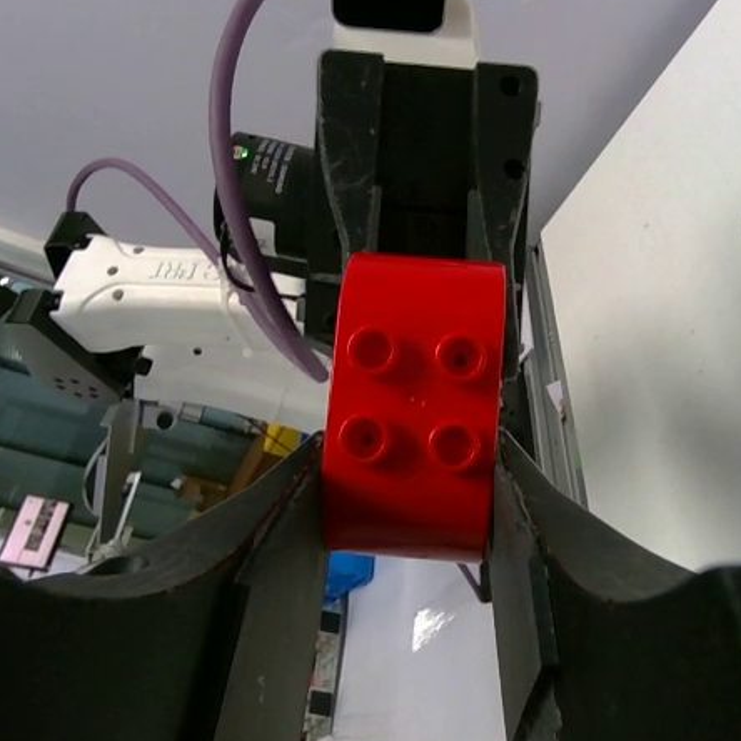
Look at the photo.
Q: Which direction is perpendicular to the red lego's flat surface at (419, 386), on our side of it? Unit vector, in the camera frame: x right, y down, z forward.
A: [-0.09, -0.17, -0.98]
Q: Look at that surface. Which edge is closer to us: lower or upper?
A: Lower.
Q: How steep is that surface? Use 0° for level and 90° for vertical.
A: 68°.
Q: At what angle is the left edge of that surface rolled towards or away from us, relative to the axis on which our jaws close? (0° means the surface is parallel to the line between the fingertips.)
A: 1° towards.
